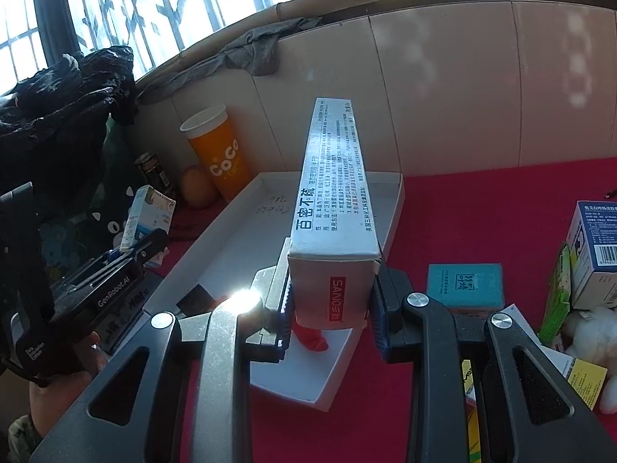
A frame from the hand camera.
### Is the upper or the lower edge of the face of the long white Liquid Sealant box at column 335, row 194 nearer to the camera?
Lower

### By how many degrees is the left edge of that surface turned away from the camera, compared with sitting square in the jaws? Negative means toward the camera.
-1

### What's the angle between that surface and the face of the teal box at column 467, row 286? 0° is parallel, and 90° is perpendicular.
16°

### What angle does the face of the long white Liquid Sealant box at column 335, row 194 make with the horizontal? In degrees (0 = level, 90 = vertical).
17°

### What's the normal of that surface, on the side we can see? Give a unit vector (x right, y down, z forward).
x=-0.02, y=-0.73, z=-0.69

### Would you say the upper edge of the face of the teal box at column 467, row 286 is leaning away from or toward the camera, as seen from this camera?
Away

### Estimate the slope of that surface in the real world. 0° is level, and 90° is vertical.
3°

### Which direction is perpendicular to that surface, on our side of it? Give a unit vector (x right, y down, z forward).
x=-0.29, y=-0.69, z=-0.66

